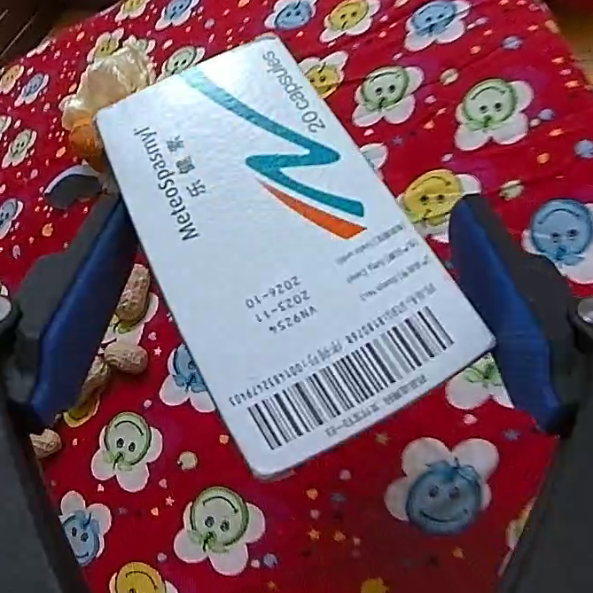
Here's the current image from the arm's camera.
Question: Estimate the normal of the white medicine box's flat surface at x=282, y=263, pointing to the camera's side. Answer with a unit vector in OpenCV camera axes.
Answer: [-0.04, -0.28, -0.96]

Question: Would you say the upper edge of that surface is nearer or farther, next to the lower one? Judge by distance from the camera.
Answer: farther

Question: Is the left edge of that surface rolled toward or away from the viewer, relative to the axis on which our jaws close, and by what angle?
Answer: away from the viewer by 3°

